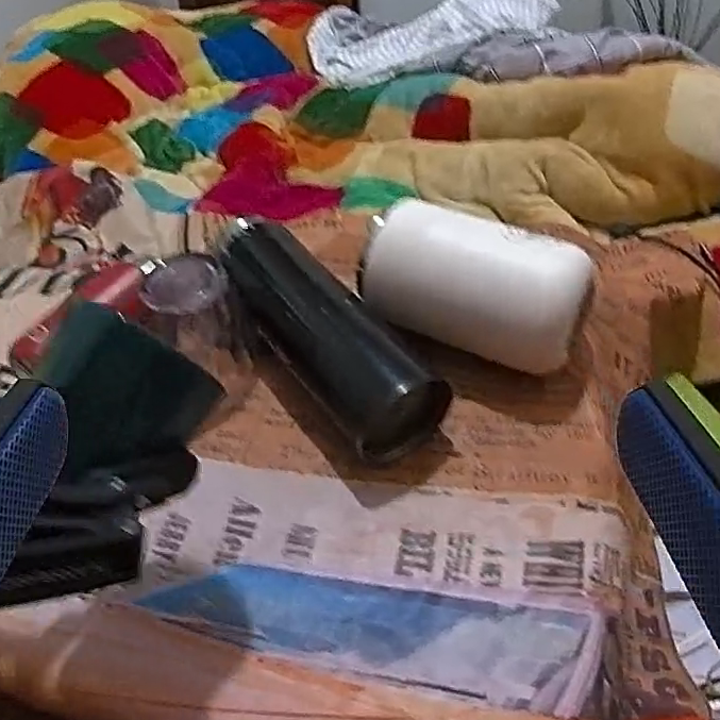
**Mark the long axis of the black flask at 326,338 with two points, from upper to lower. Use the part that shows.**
233,229 and 421,444

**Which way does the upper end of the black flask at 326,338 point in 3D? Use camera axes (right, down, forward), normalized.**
(-0.55, -0.61, 0.57)

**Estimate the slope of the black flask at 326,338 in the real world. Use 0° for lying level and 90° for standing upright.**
4 degrees.

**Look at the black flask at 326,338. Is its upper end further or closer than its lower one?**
Further.

